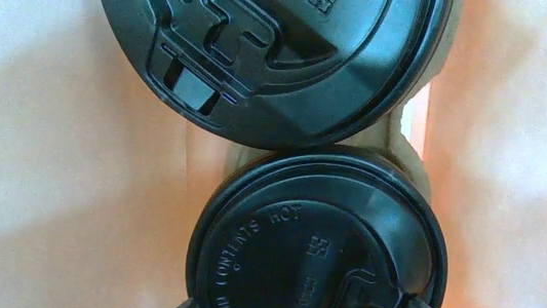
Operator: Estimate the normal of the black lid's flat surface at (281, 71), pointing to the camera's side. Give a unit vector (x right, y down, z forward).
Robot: (-0.25, 0.23, -0.94)
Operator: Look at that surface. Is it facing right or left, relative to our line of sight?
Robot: left
